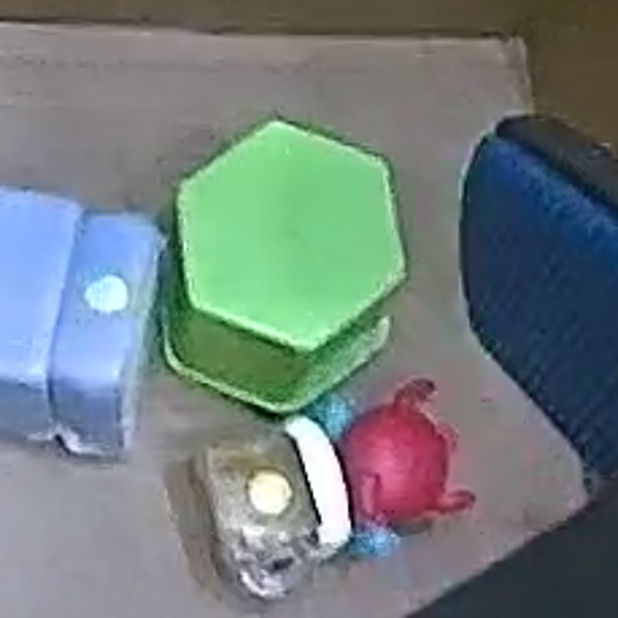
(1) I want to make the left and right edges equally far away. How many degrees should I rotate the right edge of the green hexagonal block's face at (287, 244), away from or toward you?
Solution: turn it toward me by 6 deg
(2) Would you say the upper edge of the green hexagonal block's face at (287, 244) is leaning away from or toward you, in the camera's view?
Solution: away
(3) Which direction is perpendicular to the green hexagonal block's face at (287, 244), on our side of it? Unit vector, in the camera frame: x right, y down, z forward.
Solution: (0.12, -0.24, -0.96)
